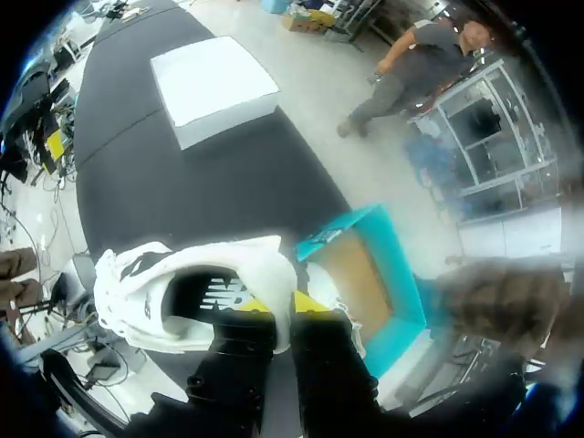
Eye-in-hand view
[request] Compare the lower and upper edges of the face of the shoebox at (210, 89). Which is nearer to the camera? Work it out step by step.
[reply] Normal (right, down, forward): x=0.31, y=-0.16, z=-0.94
Result: Lower
